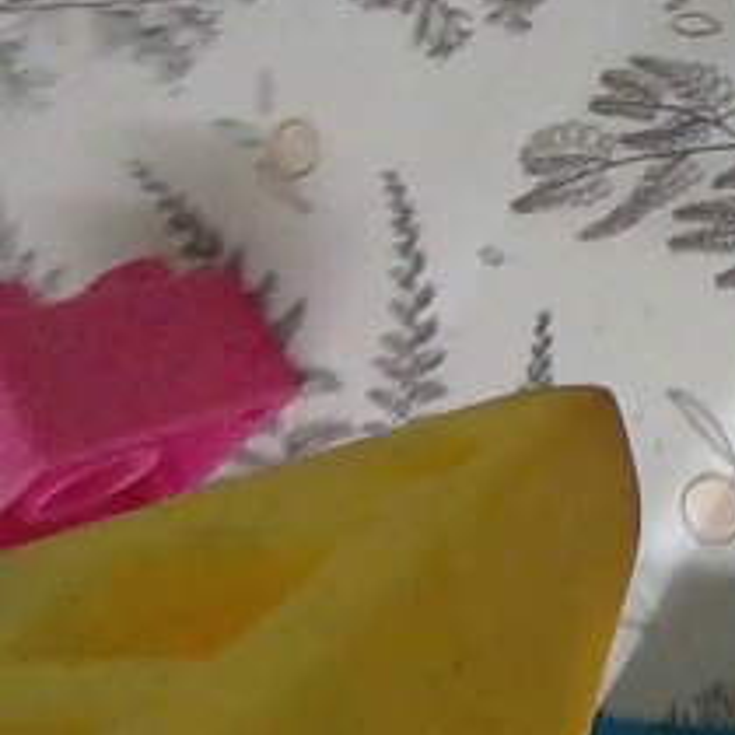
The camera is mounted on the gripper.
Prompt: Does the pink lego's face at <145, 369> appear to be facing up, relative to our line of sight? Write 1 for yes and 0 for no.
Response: 1

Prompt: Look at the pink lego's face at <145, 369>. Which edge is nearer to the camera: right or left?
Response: The left edge.

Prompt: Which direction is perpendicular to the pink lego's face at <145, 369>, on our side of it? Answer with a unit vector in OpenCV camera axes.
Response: x=0.57, y=-0.44, z=-0.69

